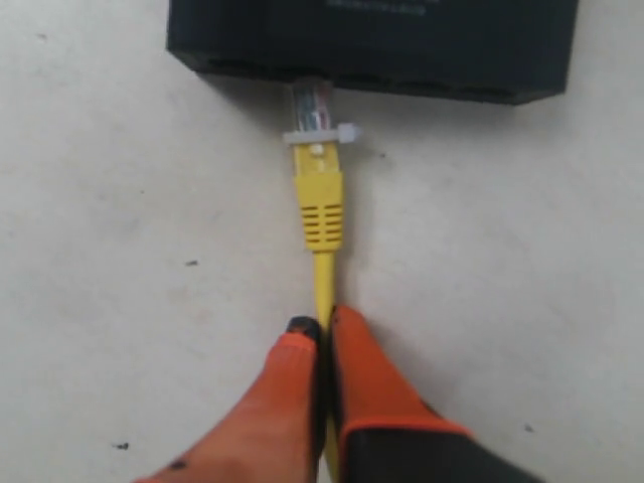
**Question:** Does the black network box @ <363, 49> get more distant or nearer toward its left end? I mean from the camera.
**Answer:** Nearer

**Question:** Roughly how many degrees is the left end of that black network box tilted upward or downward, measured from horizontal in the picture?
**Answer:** Upward by 4°

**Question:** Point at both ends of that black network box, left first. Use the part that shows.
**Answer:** <167, 34> and <570, 62>

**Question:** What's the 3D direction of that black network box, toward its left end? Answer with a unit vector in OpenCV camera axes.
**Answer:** [-1.00, -0.04, -0.07]

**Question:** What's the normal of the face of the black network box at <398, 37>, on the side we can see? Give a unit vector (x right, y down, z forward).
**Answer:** [0.06, 0.17, -0.98]

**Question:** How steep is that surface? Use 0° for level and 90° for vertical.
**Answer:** 3°

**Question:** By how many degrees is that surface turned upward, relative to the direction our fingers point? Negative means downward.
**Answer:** 13

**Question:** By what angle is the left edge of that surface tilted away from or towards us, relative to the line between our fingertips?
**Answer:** Towards us by 3°

